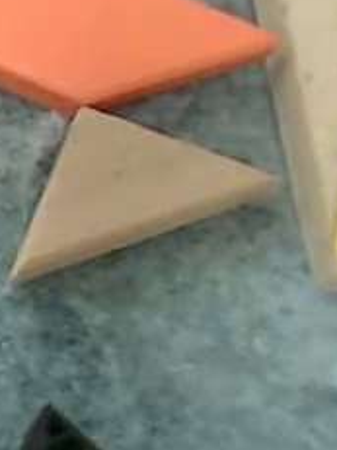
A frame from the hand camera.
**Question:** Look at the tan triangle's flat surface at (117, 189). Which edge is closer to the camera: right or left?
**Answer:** Left.

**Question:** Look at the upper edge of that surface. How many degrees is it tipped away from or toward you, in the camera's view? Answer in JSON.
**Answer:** {"direction": "away", "degrees": 19}

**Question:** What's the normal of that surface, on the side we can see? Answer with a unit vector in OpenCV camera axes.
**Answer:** x=0.32, y=-0.28, z=-0.90

